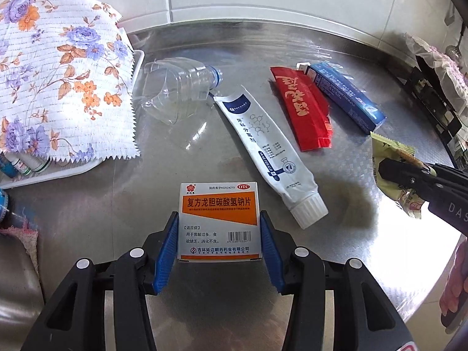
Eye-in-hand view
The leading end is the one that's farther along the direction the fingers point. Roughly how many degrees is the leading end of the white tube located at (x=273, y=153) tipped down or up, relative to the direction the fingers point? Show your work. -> Ends: upper (x=225, y=87); lower (x=315, y=221)
Axis, lower to upper (right, down, forward): [-0.37, -0.77, 0.51]
Fingers: [-0.08, -0.30, 0.95]
Result: Up by 37 degrees
